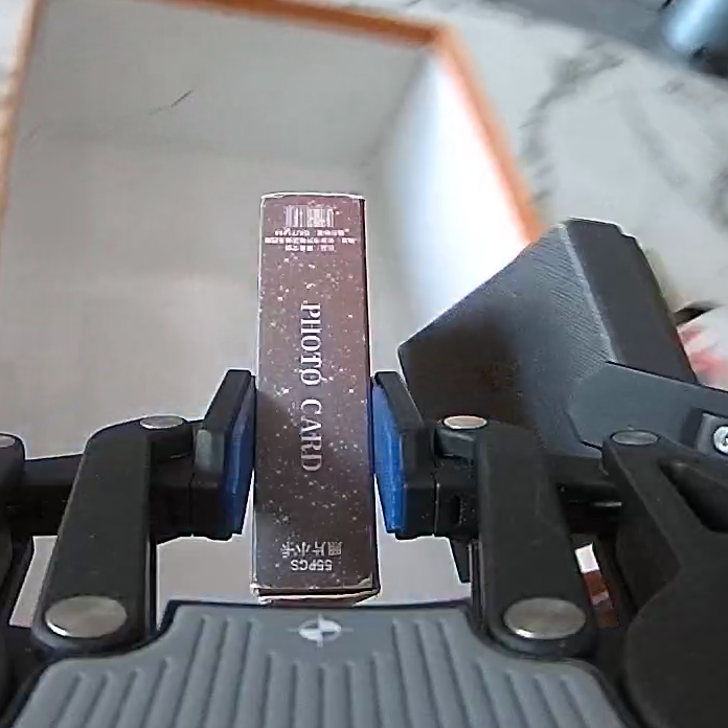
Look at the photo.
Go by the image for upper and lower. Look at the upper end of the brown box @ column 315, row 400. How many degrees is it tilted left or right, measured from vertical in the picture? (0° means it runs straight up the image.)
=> 0 degrees
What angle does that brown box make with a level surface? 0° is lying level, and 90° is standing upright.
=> 11 degrees
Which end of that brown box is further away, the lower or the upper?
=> The upper end
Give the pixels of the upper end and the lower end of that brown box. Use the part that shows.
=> column 316, row 194 and column 315, row 604
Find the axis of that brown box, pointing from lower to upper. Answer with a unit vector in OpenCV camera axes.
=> (-0.02, -0.94, 0.35)
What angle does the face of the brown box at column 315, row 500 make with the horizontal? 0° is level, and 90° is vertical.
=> 24 degrees
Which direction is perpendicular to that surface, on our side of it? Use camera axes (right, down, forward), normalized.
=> (0.05, -0.28, -0.96)
